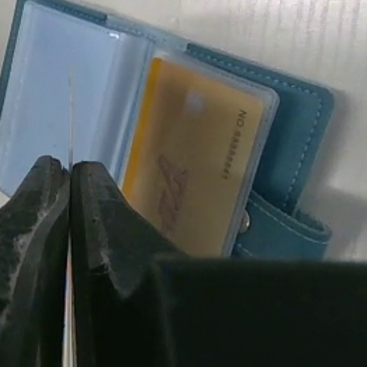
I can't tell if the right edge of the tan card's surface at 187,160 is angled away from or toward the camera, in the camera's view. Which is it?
toward
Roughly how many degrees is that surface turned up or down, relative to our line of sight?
down by 7 degrees
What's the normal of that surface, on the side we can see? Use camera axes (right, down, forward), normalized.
(-0.65, 0.13, -0.75)
